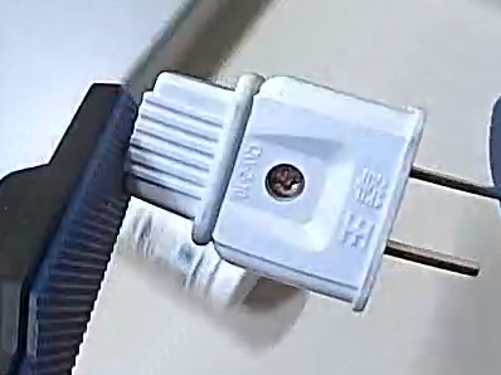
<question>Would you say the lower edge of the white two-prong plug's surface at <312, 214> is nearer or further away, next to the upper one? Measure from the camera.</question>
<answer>further away</answer>
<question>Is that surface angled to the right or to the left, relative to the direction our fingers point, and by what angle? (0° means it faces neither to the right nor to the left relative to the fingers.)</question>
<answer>7° right</answer>
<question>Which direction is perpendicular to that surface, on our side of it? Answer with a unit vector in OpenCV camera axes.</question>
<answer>(0.04, 0.14, -0.99)</answer>
